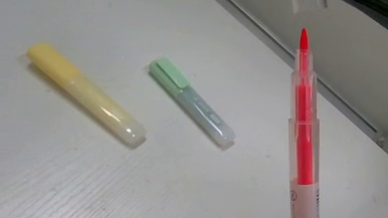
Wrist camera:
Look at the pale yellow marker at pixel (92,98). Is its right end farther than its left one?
no
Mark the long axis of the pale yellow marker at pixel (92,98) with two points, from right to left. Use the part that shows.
(141,142) and (33,45)
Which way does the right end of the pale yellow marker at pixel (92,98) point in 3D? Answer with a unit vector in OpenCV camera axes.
(0.71, 0.66, -0.24)
